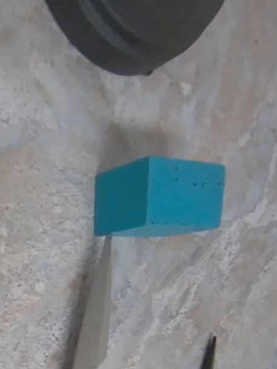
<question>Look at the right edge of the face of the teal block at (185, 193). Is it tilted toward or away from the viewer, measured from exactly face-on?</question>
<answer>Away</answer>
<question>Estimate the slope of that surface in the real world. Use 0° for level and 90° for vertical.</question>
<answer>1°</answer>
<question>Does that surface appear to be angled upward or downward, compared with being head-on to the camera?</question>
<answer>Up</answer>
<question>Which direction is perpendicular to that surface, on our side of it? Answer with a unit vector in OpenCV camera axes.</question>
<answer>x=0.79, y=-0.14, z=-0.59</answer>
